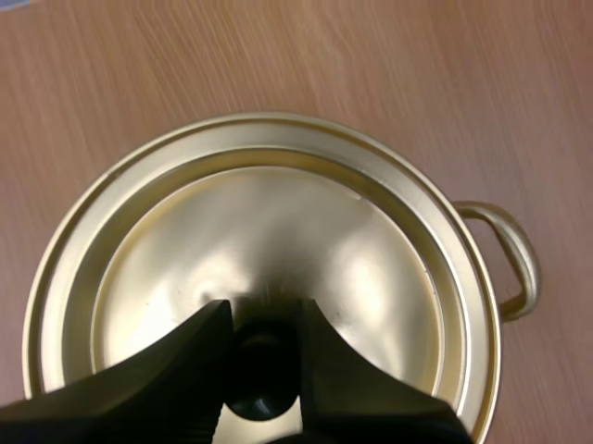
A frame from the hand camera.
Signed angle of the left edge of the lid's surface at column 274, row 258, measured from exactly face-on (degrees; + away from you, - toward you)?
5
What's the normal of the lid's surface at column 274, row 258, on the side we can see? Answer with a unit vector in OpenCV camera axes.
x=-0.03, y=-0.01, z=-1.00
